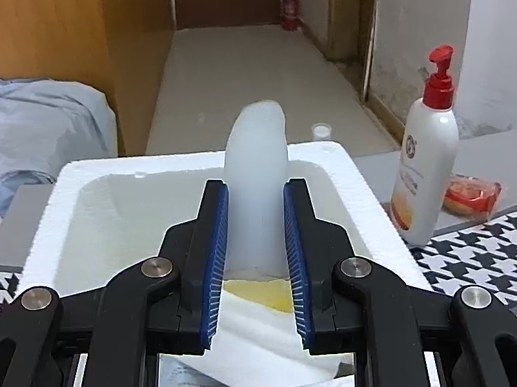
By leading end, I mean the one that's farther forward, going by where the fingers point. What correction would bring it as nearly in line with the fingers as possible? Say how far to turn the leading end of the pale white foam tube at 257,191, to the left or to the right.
turn it 3 degrees to the left

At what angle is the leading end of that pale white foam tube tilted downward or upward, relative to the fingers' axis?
37 degrees upward

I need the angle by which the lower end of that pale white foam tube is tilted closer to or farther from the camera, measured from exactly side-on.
24 degrees closer to the camera

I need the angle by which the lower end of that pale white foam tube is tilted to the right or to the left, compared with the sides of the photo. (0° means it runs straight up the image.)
3 degrees to the left

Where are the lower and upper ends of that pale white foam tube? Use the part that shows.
253,280 and 261,101

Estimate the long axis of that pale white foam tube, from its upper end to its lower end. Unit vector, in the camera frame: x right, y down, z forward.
x=-0.04, y=0.92, z=-0.39

